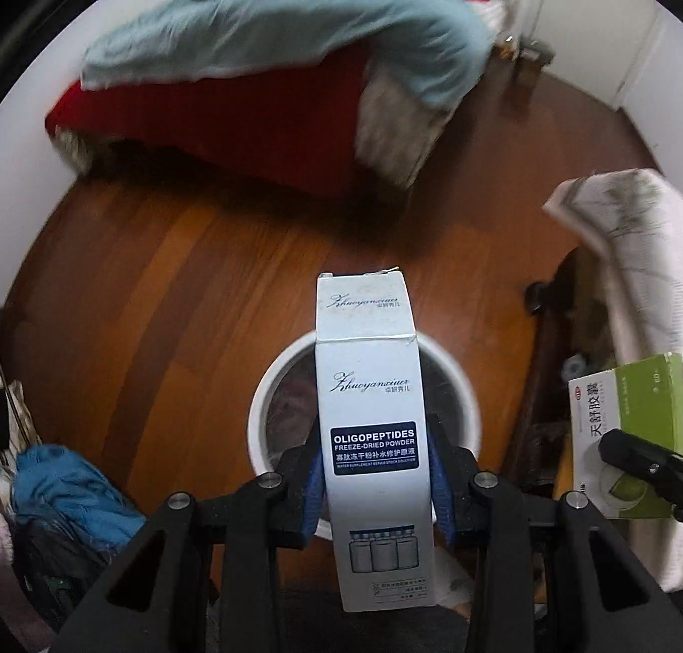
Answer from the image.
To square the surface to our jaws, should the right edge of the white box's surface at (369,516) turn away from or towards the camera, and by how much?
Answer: Turn it towards the camera by 2°
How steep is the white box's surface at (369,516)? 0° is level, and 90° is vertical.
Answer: 7°
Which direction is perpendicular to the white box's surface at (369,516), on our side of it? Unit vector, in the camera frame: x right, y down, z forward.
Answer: [-0.06, -0.24, -0.97]
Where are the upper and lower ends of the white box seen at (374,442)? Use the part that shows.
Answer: (362,271) and (388,610)
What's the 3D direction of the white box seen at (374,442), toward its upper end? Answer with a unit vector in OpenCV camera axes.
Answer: [-0.05, -0.97, 0.25]
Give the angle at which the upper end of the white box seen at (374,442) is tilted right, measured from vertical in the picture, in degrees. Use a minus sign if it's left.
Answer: -4
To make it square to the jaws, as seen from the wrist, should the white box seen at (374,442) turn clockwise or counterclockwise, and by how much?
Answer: Turn it clockwise by 5°
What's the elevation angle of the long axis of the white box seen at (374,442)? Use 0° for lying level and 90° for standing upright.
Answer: 7°
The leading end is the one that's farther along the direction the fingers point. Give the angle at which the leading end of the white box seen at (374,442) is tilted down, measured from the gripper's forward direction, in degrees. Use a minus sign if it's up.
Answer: -63
